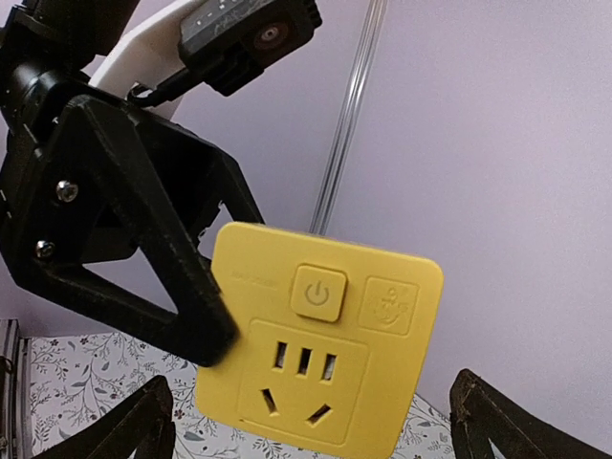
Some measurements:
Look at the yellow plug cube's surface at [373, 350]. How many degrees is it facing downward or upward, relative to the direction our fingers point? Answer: 28° up.
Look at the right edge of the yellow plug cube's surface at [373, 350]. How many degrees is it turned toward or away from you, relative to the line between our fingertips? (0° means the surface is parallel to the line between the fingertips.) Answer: 9° toward.
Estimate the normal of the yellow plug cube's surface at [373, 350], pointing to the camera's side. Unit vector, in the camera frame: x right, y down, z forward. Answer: x=-0.17, y=-0.05, z=-0.98
